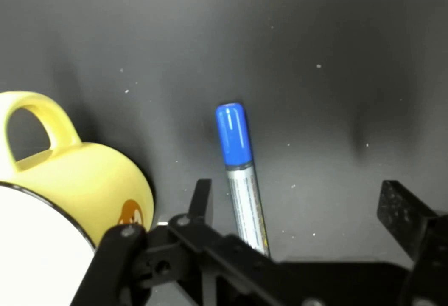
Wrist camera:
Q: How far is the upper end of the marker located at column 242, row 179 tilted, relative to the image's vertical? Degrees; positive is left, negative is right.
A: 11
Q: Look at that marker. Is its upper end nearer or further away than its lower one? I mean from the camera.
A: nearer
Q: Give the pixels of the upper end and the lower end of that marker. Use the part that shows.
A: column 227, row 104 and column 257, row 258
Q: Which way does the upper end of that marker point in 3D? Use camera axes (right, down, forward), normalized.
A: x=-0.20, y=-0.94, z=-0.26
